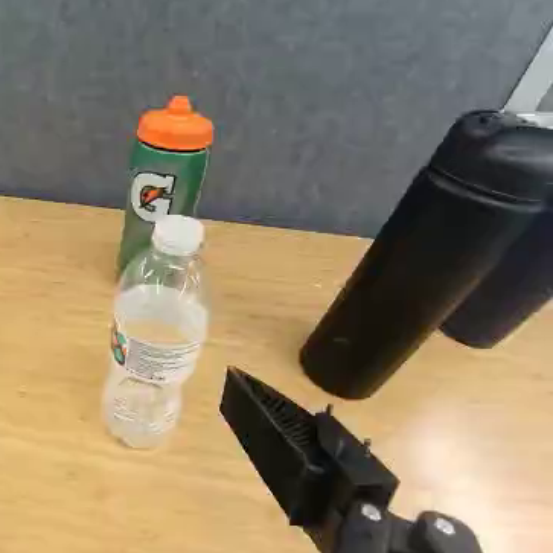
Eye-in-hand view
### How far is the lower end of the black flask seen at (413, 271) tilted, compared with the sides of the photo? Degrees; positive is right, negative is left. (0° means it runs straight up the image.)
-32

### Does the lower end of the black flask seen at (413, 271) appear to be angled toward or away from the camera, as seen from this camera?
Away.

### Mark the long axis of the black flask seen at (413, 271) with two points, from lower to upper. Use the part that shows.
(333, 394) and (507, 114)

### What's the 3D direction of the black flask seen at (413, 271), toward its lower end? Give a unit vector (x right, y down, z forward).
x=-0.28, y=0.82, z=0.50

